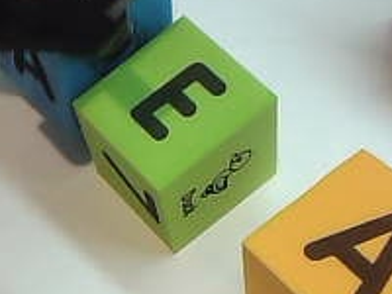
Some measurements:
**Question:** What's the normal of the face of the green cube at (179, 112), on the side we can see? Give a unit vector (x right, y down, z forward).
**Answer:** x=-0.08, y=-0.49, z=-0.87

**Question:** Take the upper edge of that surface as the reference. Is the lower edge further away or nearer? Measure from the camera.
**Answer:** Nearer

